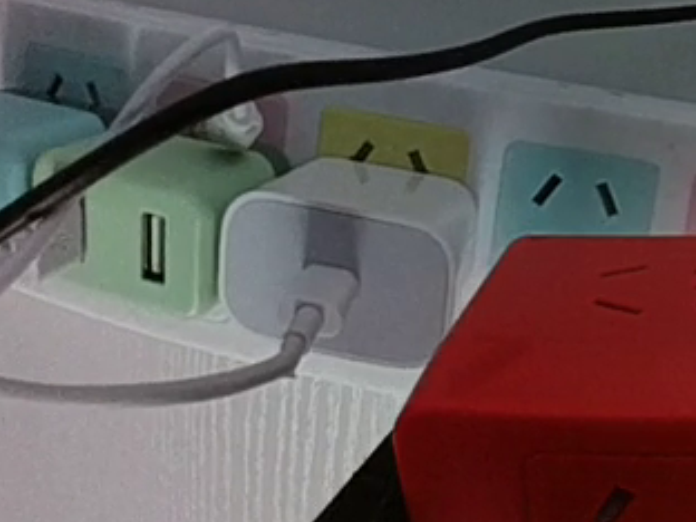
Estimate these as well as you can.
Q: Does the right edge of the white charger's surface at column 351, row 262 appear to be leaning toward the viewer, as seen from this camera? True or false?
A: true
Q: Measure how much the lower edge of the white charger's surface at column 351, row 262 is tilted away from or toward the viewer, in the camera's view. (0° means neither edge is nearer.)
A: away from the viewer by 18 degrees
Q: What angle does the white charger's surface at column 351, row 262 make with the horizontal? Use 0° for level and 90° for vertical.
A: 5 degrees
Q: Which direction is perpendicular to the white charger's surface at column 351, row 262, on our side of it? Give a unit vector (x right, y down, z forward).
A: [-0.31, 0.29, -0.91]
